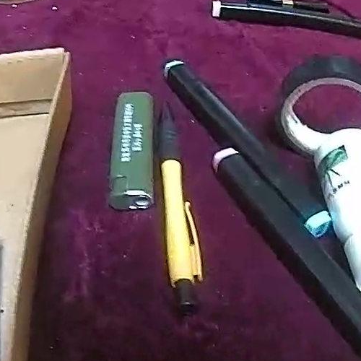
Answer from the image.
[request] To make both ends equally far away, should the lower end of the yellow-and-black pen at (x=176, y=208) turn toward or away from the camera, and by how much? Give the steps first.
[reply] Ends: lower (x=192, y=313); upper (x=163, y=103)
Axis, upper to lower (right, down, forward): (0.11, 0.72, -0.69)
Result: Turn it 43° away from the camera
